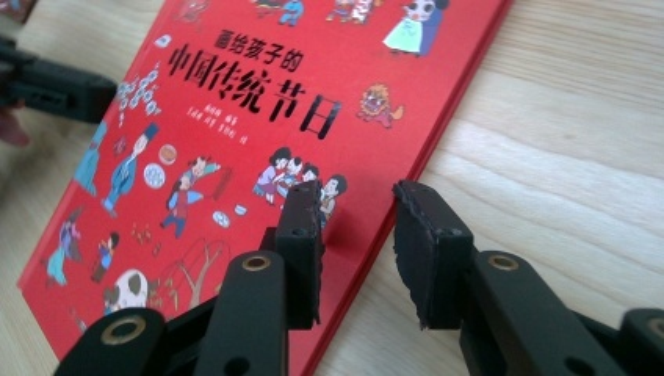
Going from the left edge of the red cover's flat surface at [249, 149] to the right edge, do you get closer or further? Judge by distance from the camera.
closer
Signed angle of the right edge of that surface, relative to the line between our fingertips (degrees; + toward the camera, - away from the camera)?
24
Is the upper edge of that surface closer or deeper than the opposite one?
deeper
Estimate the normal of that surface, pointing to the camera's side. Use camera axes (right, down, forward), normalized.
x=-0.41, y=-0.26, z=-0.88
